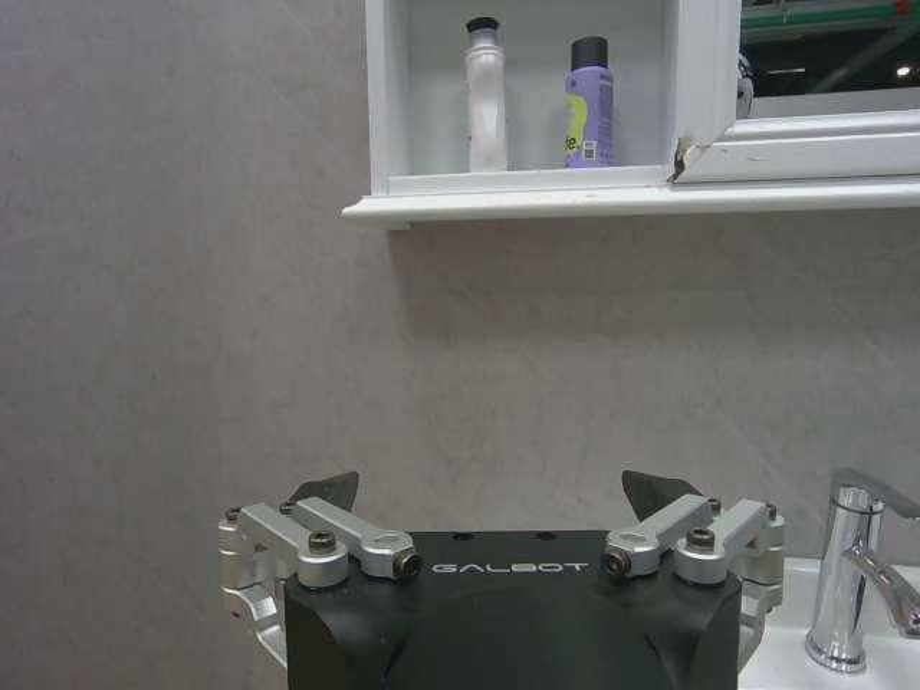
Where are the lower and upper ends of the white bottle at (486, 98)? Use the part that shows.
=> (488, 171) and (483, 17)
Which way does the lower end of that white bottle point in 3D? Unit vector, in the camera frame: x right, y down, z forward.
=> (0.04, 1.00, 0.06)
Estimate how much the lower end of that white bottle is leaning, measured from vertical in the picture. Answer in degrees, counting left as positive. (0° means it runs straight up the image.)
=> -2
